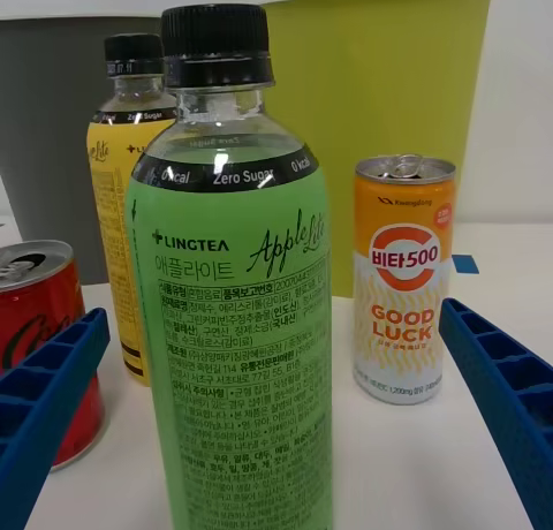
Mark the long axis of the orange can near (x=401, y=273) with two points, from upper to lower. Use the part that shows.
(x=405, y=154) and (x=395, y=403)
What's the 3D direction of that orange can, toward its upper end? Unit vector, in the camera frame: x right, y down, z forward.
x=-0.04, y=-0.90, z=-0.44
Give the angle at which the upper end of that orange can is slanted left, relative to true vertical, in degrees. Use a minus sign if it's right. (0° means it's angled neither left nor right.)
0
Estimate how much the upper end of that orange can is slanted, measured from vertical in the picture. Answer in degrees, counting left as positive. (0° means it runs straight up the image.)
-2
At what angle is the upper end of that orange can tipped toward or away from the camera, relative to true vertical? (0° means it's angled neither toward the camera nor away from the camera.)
1° away
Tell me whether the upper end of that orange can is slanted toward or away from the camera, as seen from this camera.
toward
